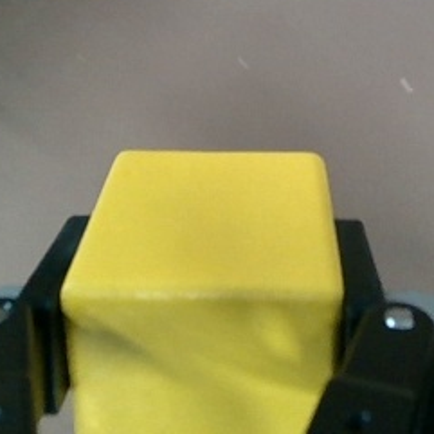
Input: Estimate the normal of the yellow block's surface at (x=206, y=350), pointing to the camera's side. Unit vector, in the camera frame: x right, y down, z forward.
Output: (-0.09, 0.54, -0.84)
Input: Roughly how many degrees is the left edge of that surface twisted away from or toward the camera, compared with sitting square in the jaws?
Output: Away by 2 degrees
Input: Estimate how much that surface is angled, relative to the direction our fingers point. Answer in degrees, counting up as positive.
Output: -9
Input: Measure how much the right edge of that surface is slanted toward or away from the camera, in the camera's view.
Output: Toward by 8 degrees
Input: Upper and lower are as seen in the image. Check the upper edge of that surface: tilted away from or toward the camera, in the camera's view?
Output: Toward
